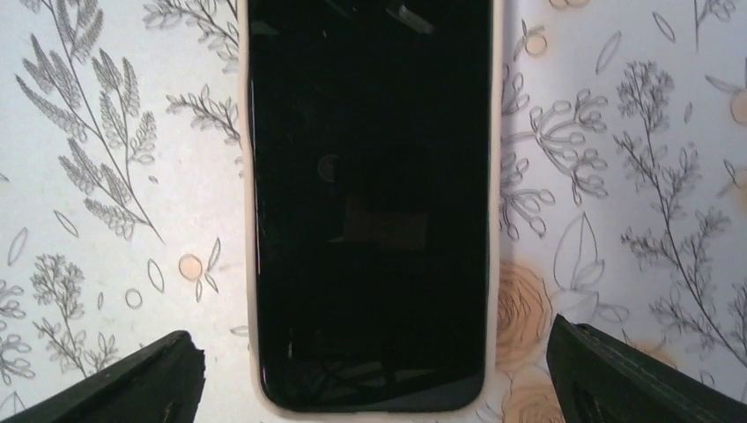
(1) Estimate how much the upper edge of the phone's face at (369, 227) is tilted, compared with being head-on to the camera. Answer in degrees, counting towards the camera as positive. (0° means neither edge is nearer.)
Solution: 9
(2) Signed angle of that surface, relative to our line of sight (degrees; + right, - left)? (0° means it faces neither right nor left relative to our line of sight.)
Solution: -2
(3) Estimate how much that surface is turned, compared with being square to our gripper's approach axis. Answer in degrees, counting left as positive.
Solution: -1
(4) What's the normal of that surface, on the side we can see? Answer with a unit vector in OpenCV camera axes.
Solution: [-0.02, 0.11, -0.99]
